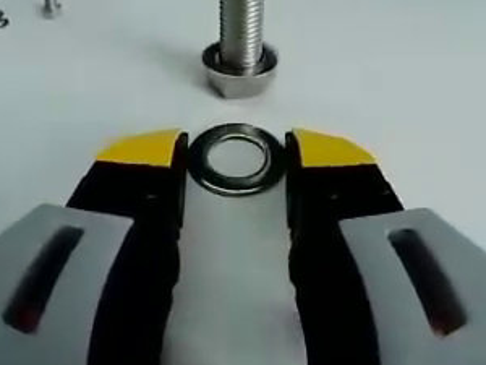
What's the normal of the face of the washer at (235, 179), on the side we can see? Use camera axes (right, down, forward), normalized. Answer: x=0.06, y=-0.55, z=-0.84
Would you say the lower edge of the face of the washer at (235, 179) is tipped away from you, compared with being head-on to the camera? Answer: nope
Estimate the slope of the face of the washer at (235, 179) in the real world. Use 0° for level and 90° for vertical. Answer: 4°
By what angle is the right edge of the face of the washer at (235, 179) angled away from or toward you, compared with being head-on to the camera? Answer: 3° away from me
